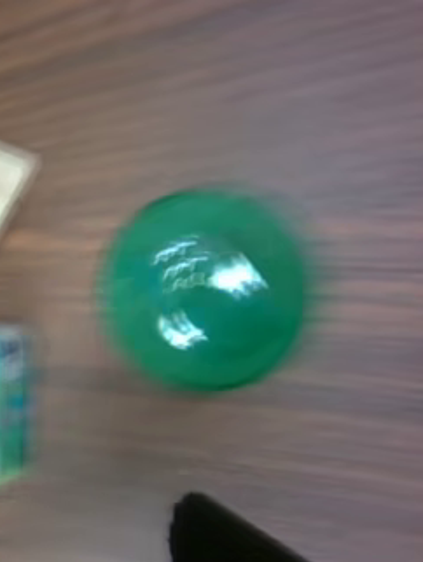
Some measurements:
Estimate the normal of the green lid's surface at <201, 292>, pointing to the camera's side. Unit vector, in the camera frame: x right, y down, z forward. [0.09, -0.08, -0.99]
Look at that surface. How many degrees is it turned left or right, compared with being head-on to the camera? Right by 4°
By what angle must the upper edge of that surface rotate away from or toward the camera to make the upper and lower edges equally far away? Turn it toward the camera by 3°
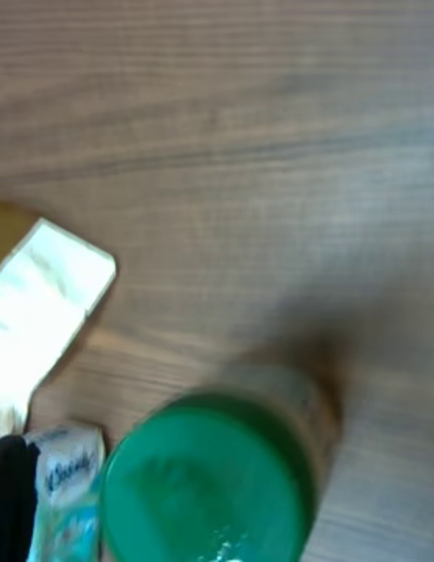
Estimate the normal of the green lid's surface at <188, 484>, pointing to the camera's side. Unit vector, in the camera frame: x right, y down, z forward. [-0.34, 0.05, -0.94]
